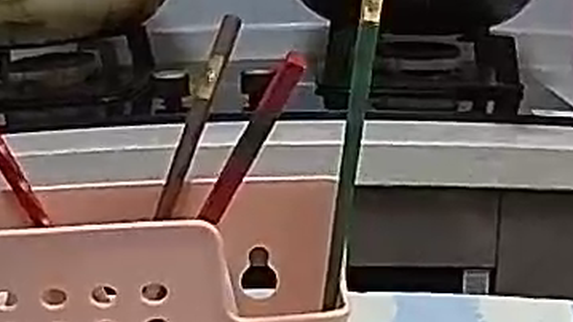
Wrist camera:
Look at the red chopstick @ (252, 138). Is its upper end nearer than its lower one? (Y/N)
Y
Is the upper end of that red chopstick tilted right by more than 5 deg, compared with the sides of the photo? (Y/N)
Y
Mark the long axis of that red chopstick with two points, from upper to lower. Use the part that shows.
(298, 54) and (206, 222)
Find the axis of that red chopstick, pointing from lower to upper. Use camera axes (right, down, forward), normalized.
(0.43, -0.76, -0.49)
